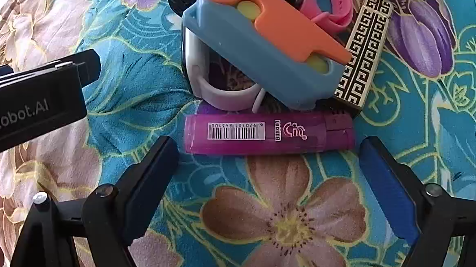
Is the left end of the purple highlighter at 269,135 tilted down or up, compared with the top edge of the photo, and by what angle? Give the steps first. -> Ends: left 184,134; right 354,130
Result: down by 1 degree
